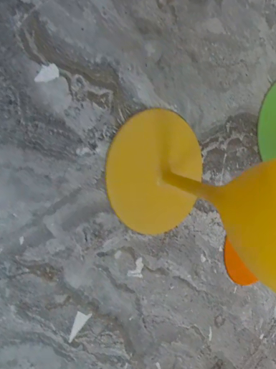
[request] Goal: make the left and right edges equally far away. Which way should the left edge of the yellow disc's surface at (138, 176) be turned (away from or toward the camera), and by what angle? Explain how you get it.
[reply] Normal (right, down, forward): (0.61, 0.22, -0.76)
Result: Turn it away from the camera by 38°
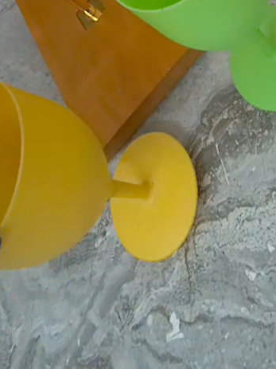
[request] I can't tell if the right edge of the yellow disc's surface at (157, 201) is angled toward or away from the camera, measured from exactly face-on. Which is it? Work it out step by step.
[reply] Normal (right, down, forward): (-0.57, -0.20, -0.80)
Result: Toward the camera
